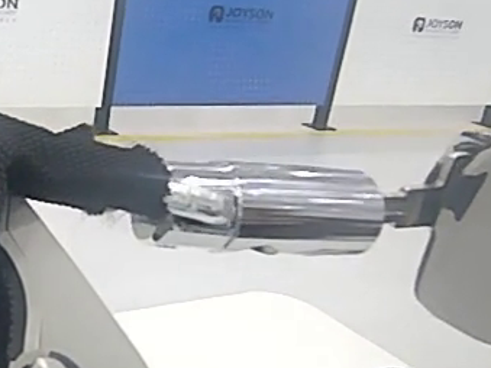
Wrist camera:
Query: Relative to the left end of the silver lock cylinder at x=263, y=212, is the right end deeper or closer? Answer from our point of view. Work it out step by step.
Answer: Ends: right x=388, y=217; left x=151, y=207
Axis, left to right (right, down, forward): x=0.84, y=0.05, z=0.54
Result: Deeper.
